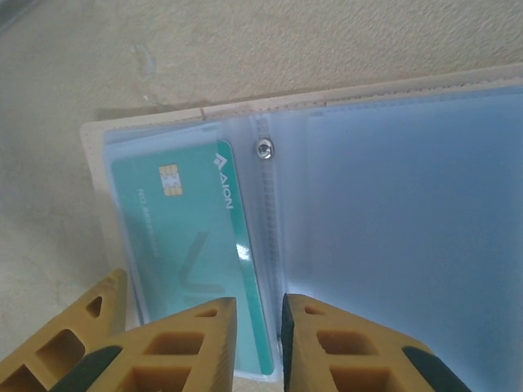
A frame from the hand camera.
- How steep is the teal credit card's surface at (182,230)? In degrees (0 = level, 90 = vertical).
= 1 deg
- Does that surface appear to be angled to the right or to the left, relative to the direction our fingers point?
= left
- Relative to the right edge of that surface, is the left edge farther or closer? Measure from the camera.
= farther
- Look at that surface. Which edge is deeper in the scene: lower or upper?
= lower
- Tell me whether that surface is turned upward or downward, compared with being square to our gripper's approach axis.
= up
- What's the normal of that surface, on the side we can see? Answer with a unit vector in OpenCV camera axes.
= x=-0.44, y=0.21, z=-0.87
